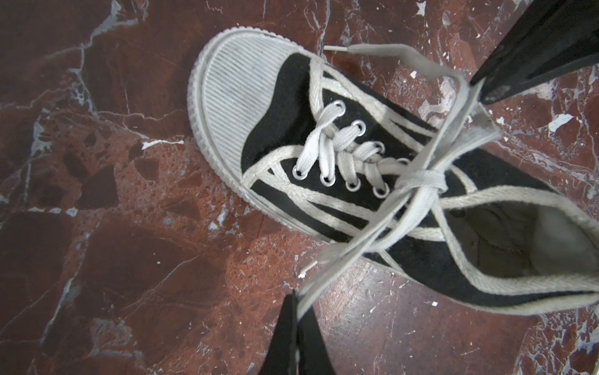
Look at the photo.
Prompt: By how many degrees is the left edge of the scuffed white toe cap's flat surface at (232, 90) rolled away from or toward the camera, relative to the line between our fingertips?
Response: 6 deg toward.

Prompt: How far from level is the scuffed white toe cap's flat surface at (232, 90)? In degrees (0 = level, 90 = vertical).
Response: 2 deg.

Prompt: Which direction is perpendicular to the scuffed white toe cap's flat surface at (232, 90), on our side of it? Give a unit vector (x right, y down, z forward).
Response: (0.13, 0.05, -0.99)

